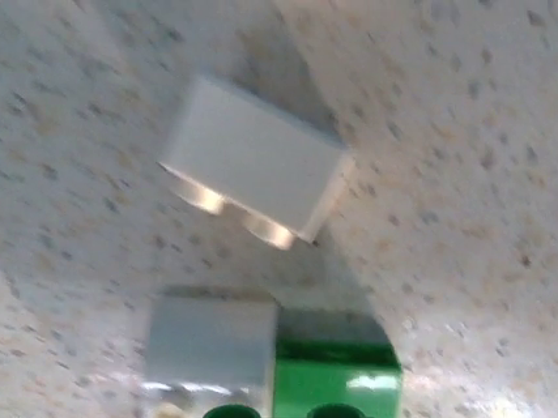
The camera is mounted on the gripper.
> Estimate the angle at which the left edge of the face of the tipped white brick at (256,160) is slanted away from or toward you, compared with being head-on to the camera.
Away by 7 deg.
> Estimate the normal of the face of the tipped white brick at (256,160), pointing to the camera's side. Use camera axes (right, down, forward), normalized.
(-0.08, 0.12, -0.99)
